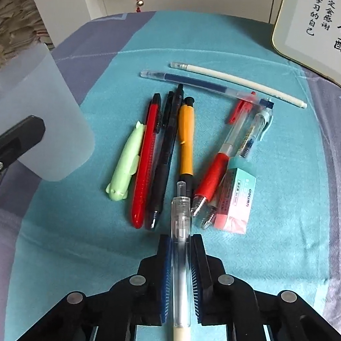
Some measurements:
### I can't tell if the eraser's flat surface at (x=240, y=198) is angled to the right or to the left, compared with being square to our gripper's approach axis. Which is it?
to the right

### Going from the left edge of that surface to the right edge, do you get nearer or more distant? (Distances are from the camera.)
more distant

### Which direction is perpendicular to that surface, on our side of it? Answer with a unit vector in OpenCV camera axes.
x=0.38, y=-0.13, z=-0.92

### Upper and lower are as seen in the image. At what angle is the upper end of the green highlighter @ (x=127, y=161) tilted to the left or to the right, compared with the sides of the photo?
to the right by 20°

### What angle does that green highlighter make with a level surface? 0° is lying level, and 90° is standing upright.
1°

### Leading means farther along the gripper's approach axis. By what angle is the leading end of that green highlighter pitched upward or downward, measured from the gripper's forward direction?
upward by 52°

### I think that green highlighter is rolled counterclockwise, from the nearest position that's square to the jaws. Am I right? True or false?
false

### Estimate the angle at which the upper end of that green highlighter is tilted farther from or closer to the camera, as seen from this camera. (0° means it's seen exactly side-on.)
farther from the camera by 27°

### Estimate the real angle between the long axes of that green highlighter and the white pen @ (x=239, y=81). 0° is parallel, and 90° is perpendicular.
77°

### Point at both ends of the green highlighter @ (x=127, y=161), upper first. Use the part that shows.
(x=142, y=122) and (x=114, y=201)

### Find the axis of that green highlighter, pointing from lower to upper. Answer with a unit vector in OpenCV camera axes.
x=0.22, y=-0.87, z=0.45

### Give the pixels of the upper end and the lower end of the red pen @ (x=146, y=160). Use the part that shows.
(x=158, y=93) and (x=136, y=228)

